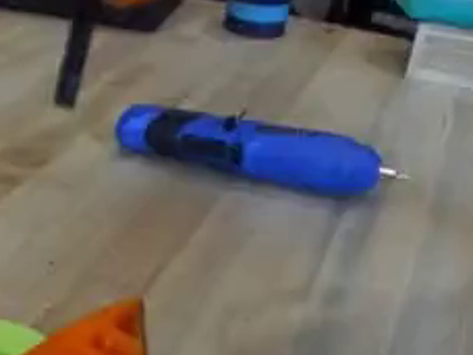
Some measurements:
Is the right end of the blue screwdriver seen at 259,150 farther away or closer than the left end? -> Closer
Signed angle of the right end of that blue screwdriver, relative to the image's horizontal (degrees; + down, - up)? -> 11
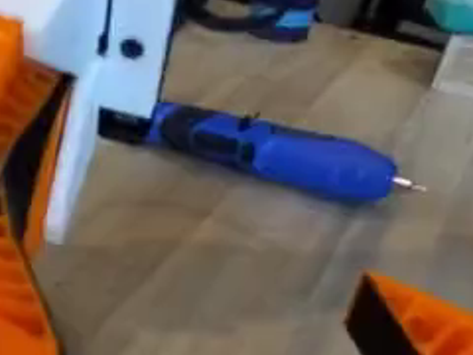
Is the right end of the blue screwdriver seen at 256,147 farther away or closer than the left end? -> Closer
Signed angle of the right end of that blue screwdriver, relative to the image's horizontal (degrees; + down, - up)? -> 16
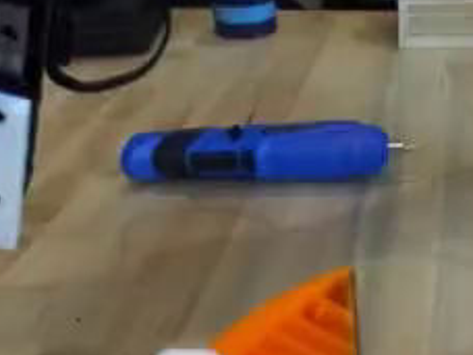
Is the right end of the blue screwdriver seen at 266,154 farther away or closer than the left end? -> Closer
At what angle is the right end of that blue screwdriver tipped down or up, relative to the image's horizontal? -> Up by 1 degree
